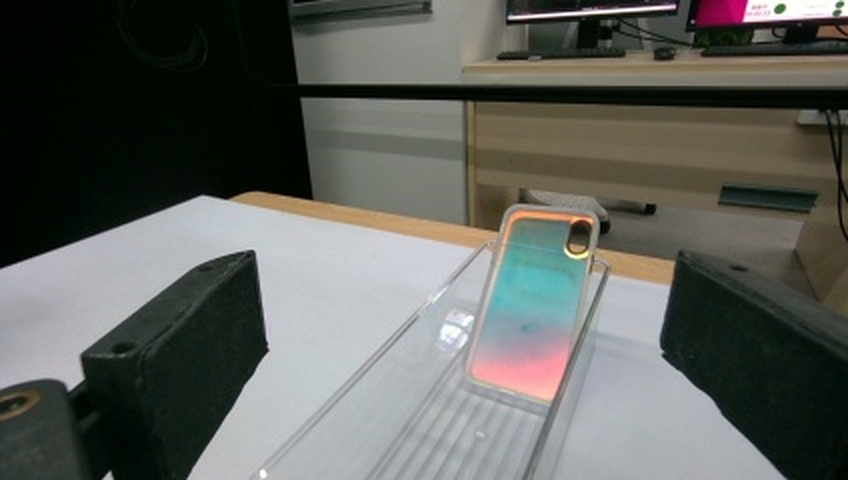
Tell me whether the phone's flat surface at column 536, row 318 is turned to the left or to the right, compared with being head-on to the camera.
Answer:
left
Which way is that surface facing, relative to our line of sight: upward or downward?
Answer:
up
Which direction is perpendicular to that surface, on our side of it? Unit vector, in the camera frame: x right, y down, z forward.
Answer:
x=-0.39, y=-0.45, z=-0.81
